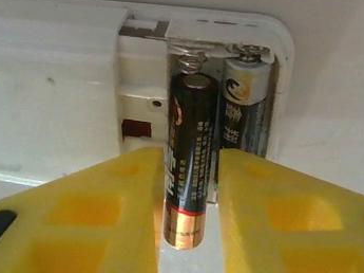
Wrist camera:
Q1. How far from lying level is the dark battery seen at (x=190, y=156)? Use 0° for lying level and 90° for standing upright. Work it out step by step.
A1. Ends: upper (x=198, y=73); lower (x=181, y=249)
Axis, lower to upper (right, down, forward): (0.07, -0.76, -0.64)
Up: (-0.19, 0.69, -0.70)
Result: 5°.

